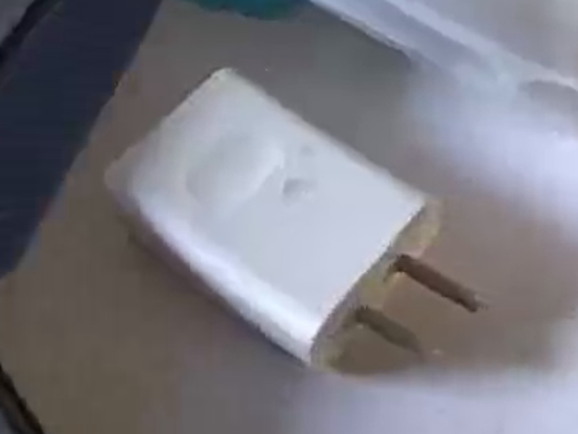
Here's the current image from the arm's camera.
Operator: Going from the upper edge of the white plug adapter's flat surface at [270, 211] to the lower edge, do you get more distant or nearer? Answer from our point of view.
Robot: nearer
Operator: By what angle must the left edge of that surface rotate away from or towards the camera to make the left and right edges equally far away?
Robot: turn it 7° towards the camera
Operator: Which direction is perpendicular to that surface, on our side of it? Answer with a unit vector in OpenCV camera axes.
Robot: [-0.09, -0.42, -0.90]
